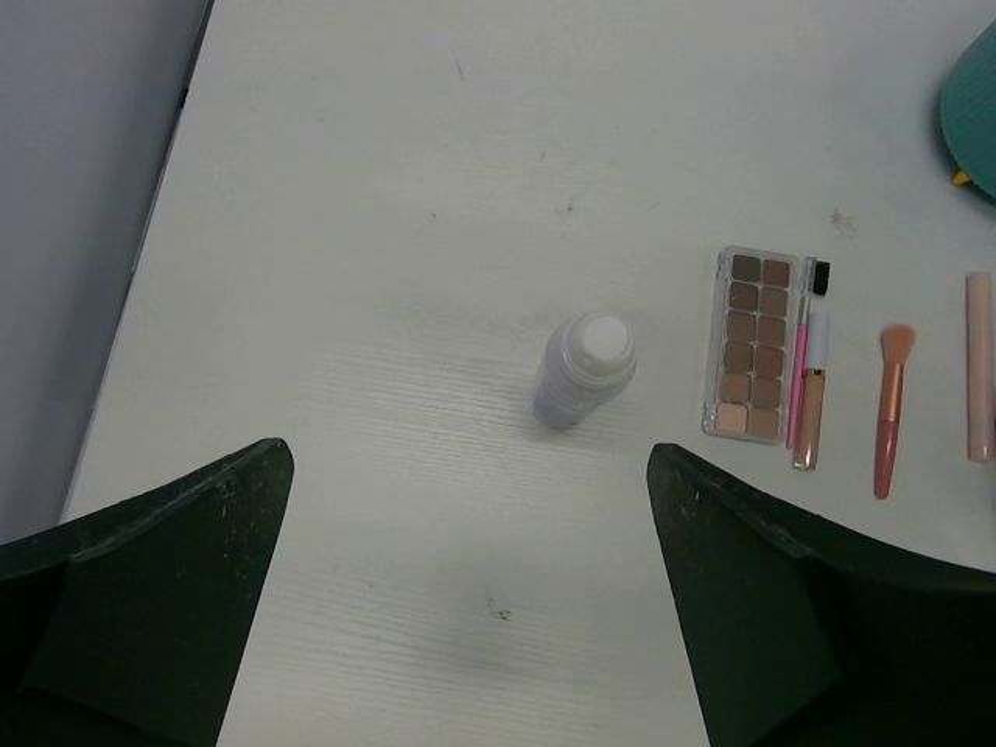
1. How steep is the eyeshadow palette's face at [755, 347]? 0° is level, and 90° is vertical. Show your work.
Normal (right, down, forward): (0.00, -0.20, -0.98)
Up: (0.02, -0.20, -0.98)
Result: 1°
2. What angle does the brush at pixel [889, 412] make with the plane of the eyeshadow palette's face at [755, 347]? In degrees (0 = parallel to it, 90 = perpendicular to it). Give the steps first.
Ends: lower [881, 499]; upper [898, 325]
Axis, upper to lower (right, down, forward): (-0.21, 0.96, -0.20)
Other normal: (0.00, -0.20, -0.98)
Result: 0°
